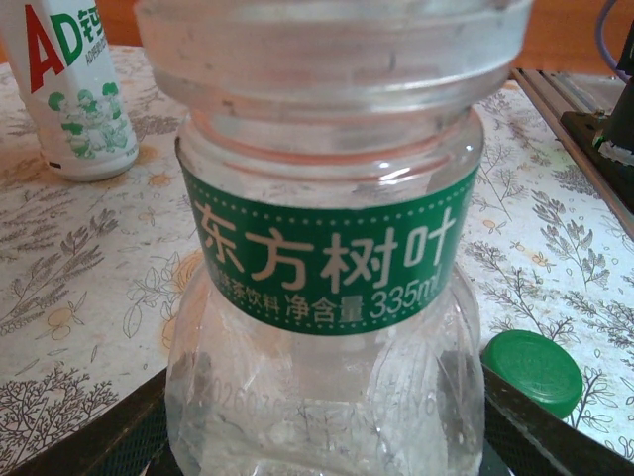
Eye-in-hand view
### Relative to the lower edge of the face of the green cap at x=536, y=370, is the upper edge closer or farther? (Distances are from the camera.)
farther

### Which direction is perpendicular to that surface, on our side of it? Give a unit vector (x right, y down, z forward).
[-0.01, -0.77, -0.64]

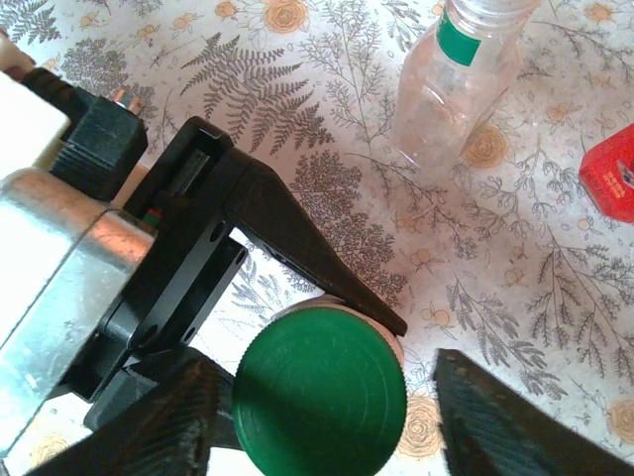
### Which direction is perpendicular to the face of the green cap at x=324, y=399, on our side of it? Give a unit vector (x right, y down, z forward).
[-0.13, -0.20, -0.97]

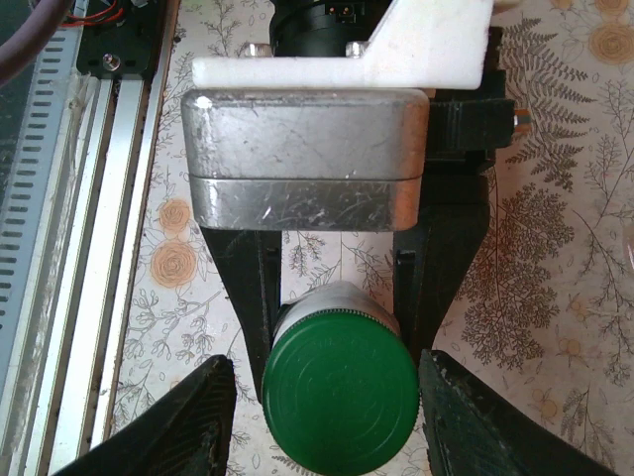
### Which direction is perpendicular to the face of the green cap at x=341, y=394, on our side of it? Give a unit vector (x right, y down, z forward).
[-0.01, -0.09, -1.00]

